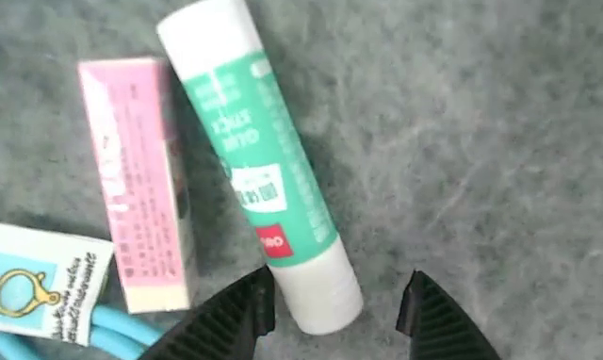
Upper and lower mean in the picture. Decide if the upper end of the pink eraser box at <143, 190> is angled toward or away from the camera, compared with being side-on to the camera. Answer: Toward
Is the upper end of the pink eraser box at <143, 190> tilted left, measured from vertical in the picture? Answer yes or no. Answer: Yes
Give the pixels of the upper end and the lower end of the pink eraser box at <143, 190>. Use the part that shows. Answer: <116, 59> and <167, 313>
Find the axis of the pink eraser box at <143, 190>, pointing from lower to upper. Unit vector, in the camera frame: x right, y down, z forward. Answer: (-0.08, -0.97, -0.24)
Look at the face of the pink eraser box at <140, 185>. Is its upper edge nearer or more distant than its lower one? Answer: Nearer
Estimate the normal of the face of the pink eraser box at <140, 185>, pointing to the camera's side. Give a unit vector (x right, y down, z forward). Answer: (0.07, 0.23, -0.97)
